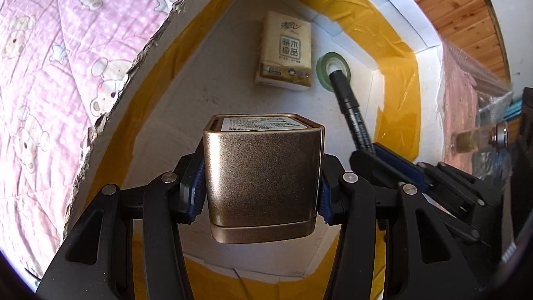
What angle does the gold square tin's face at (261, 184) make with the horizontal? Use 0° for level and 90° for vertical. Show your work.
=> Normal (right, down, forward): (0.17, 0.27, -0.95)
Up: (0.38, 0.05, -0.92)
Result: 18 deg.
